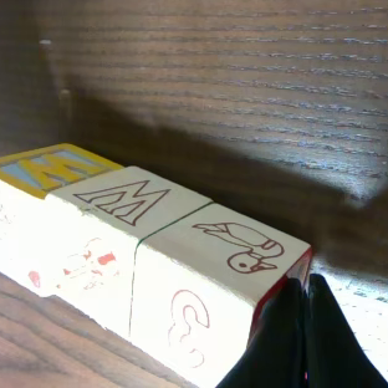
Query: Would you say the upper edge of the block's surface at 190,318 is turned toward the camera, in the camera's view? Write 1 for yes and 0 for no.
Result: 1
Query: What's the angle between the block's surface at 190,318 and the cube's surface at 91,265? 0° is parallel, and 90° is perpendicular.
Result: 1°
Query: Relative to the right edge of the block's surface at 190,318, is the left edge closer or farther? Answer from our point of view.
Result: farther
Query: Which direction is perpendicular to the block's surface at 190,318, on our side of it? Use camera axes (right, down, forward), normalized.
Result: (-0.61, 0.24, -0.75)
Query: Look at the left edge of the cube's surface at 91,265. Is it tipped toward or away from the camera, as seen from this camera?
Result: away
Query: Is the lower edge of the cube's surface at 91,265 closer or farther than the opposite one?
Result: farther
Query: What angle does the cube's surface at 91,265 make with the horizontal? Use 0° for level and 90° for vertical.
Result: 2°
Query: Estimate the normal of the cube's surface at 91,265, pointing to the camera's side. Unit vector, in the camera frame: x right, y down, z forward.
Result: (-0.61, 0.24, -0.76)
